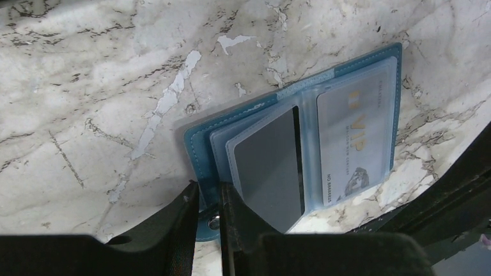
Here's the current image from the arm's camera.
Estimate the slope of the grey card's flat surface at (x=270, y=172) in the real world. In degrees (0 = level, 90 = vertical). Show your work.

Normal (right, down, forward): (0.62, 0.26, -0.74)
Up: (0.45, 0.33, -0.83)
Result: 12°

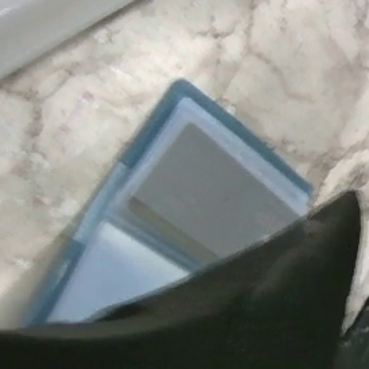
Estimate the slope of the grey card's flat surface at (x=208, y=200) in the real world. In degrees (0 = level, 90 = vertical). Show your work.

Normal (right, down, forward): (0.53, -0.18, -0.83)
Up: (0.55, -0.18, -0.82)
Result: 1°

